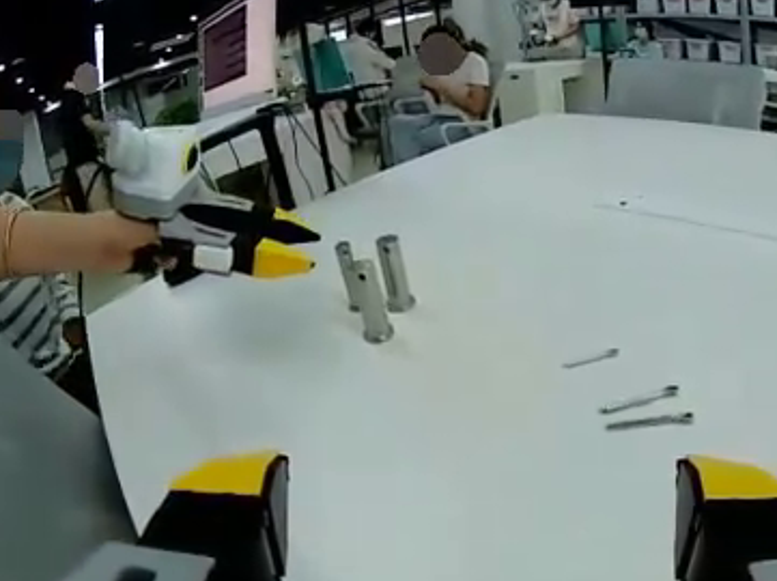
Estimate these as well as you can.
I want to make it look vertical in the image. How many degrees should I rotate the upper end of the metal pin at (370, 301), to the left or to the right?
Turn it right by 14 deg
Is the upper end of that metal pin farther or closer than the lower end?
Closer
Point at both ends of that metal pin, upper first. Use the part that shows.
(361, 260) and (381, 342)
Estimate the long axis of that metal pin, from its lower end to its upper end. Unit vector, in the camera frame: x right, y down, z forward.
x=-0.19, y=-0.87, z=-0.45
